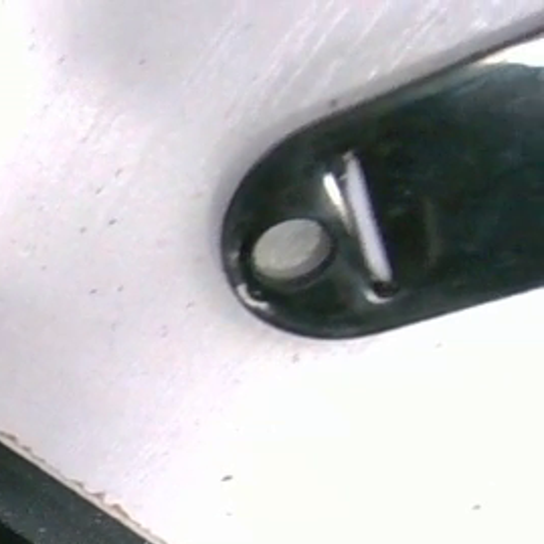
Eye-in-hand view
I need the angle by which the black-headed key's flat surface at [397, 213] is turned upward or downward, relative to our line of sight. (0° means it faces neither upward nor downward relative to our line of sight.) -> Downward by 12 degrees.
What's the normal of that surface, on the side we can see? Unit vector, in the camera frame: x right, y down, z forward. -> (-0.05, 0.24, -0.97)
